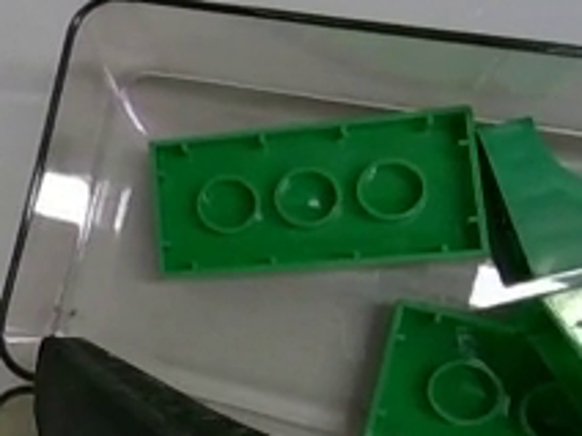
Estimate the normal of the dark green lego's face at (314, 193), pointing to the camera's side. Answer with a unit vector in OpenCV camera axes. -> x=0.01, y=-0.14, z=-0.99
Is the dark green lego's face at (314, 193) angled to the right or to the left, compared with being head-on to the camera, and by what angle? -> 2° to the right
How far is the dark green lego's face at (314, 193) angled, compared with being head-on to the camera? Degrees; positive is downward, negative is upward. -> -9
